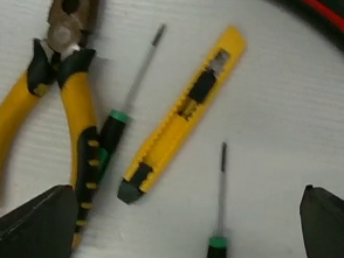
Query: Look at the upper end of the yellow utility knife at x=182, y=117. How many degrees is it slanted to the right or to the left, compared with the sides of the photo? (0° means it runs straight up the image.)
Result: Right by 34 degrees
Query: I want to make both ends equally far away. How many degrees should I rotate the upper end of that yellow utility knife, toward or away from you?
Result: Turn it away from me by 4 degrees
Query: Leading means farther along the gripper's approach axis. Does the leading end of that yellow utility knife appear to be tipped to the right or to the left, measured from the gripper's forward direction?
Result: Right
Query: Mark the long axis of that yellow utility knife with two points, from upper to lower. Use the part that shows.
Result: x=241, y=31 and x=124, y=202
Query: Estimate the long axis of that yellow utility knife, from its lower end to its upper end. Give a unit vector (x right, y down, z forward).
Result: (0.56, -0.82, -0.10)
